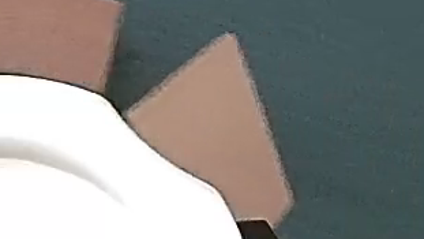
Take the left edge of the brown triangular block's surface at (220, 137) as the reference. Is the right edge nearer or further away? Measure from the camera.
further away
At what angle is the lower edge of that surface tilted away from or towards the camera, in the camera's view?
away by 2°
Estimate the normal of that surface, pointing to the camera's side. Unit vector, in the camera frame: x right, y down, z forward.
[0.75, 0.00, -0.66]
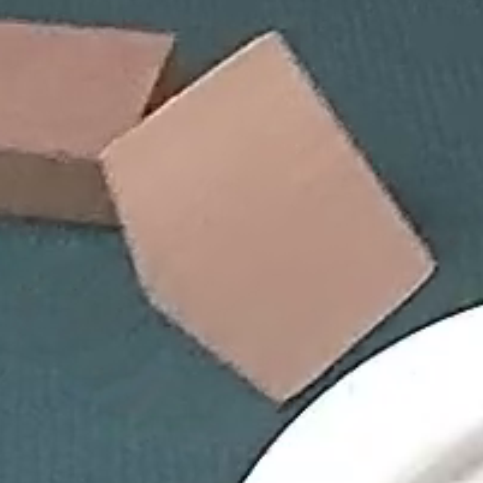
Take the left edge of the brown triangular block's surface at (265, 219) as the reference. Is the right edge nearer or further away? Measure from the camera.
further away
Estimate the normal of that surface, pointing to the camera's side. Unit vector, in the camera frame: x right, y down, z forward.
[0.36, -0.16, -0.92]
